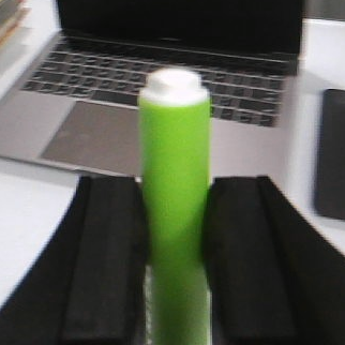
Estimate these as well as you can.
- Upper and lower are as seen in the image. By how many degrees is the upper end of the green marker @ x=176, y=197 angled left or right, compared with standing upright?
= 5° right
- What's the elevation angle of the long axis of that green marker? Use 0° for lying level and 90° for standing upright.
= 69°
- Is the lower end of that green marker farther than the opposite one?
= yep
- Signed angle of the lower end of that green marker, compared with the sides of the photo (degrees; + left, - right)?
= -1
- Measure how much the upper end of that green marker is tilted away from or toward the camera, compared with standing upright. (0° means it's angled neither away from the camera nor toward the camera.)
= 21° away
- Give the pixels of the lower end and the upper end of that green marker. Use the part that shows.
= x=178, y=344 and x=174, y=69
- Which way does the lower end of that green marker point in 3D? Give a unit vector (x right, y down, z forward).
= x=0.02, y=0.87, z=0.49
